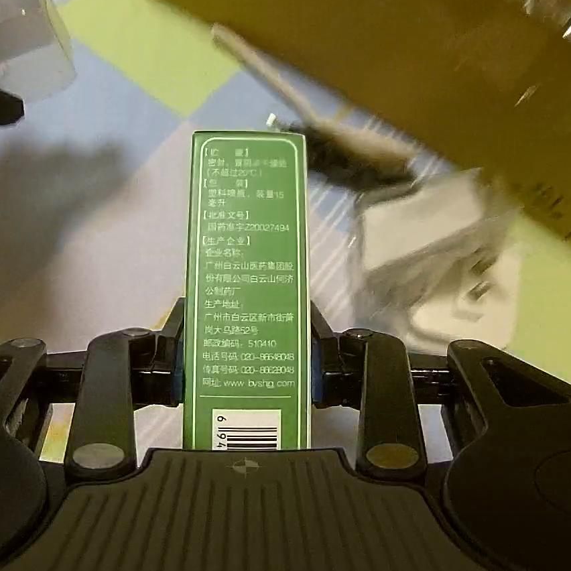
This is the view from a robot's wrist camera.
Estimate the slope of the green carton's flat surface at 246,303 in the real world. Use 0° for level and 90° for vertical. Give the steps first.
Normal (right, down, forward): (0.07, -0.16, -0.99)
Up: (0.06, -0.25, -0.97)
Result: 6°

